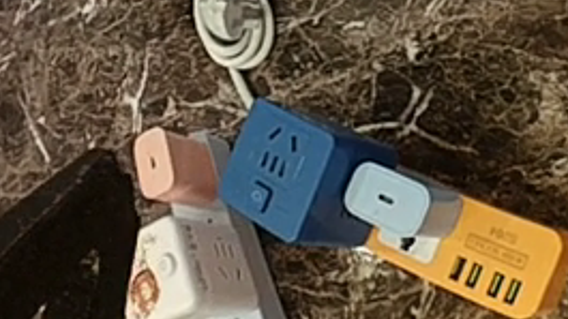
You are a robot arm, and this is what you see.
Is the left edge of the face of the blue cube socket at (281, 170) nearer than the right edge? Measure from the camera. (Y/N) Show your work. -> Normal (right, down, forward): x=-0.62, y=-0.16, z=-0.77
Result: N
